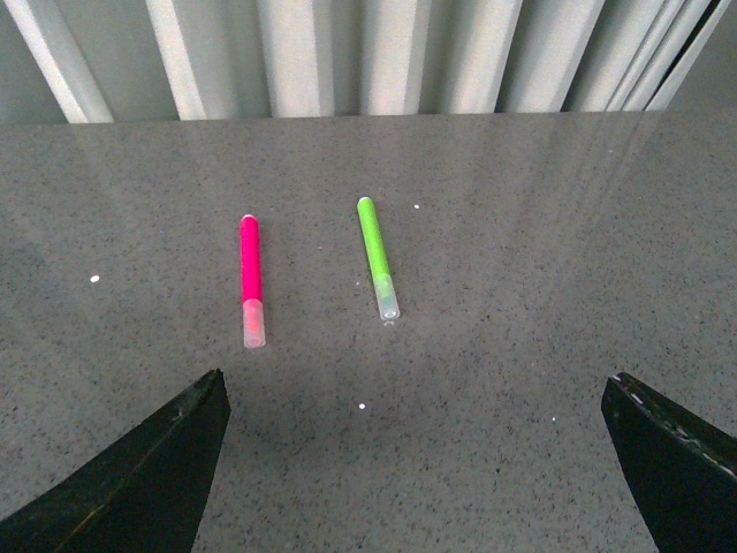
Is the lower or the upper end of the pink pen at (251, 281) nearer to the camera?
lower
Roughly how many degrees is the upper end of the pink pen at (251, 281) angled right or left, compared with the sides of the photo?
left by 3°
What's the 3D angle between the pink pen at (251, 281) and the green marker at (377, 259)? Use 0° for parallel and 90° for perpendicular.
2°
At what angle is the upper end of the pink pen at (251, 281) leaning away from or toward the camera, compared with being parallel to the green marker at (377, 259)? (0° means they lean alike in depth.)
0°
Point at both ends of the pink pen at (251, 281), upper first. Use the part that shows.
(248, 214) and (254, 348)
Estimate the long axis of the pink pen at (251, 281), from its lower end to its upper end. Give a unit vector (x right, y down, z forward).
[-0.19, -0.76, 0.62]
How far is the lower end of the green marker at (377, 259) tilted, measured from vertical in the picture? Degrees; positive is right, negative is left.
13
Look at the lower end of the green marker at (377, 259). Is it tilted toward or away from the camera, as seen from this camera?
toward
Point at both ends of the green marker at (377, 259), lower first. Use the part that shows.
(391, 319) and (363, 197)
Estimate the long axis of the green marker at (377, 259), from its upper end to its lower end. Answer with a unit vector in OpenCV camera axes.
[0.16, 0.76, -0.63]
